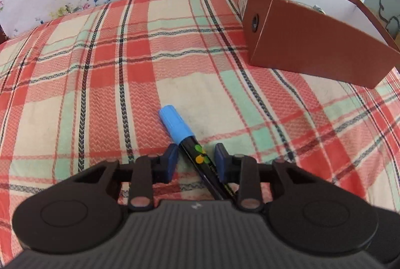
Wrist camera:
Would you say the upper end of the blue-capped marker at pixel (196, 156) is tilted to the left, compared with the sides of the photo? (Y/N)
Y

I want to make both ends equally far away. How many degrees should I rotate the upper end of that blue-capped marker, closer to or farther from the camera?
turn it closer to the camera by 23°

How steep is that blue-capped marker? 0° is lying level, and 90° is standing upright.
8°

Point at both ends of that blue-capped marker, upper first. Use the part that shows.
(164, 106) and (229, 204)

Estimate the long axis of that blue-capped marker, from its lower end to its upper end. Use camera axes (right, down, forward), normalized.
(-0.53, -0.73, 0.43)

